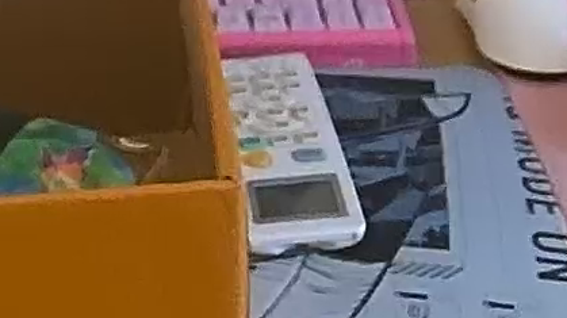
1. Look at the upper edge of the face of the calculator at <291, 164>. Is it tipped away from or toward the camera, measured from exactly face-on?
away from the camera
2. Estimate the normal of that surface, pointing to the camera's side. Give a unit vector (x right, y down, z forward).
x=-0.01, y=-0.82, z=-0.57
